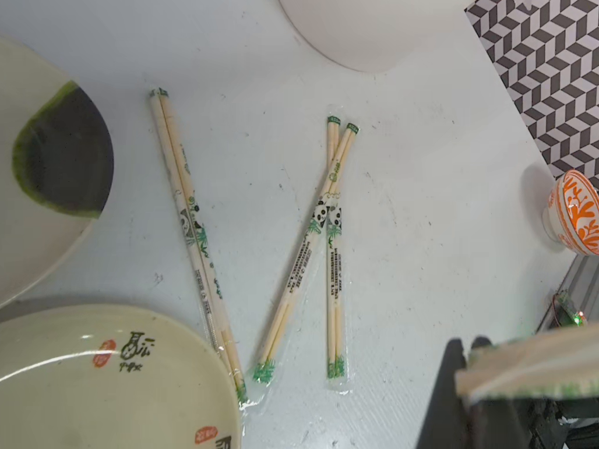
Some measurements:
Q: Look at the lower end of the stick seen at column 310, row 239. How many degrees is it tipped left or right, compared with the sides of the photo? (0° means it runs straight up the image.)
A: 20 degrees left
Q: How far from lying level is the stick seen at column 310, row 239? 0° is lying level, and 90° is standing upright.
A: 0 degrees
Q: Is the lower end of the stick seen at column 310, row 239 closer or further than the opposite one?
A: closer
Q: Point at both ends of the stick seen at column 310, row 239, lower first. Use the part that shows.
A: column 259, row 381 and column 352, row 124
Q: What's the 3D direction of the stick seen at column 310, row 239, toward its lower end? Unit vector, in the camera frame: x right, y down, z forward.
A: x=-0.32, y=0.86, z=-0.39
